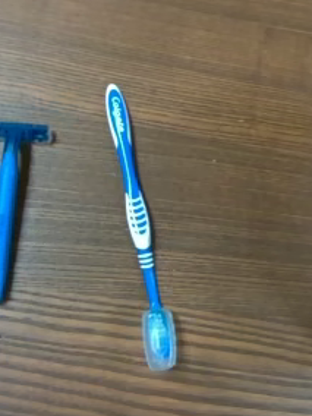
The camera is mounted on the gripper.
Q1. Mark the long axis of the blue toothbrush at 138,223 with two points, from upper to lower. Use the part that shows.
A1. 112,85 and 167,369

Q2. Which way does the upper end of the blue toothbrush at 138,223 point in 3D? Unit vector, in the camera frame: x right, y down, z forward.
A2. [-0.20, -0.97, 0.16]

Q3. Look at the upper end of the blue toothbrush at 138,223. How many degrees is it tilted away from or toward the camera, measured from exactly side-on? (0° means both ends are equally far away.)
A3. Away by 8 deg.

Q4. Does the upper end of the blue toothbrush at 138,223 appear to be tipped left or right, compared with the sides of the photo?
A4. Left.

